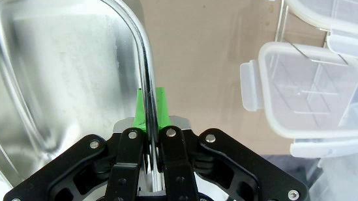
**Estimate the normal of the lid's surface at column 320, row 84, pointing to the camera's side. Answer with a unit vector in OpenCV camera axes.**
[-0.06, 0.56, -0.82]

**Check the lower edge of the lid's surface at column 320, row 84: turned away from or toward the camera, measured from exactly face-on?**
Away from the camera

